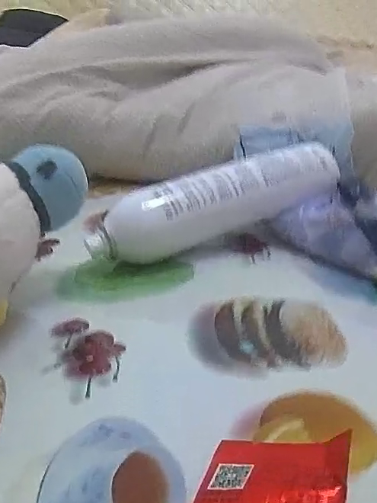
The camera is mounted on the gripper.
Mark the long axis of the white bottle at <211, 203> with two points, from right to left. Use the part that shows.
<336, 161> and <89, 254>

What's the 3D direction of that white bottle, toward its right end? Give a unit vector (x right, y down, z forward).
x=0.85, y=-0.37, z=0.38

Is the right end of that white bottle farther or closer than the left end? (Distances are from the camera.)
farther

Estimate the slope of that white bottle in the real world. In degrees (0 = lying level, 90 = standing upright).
13°

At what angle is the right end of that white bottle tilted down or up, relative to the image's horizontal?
21° up

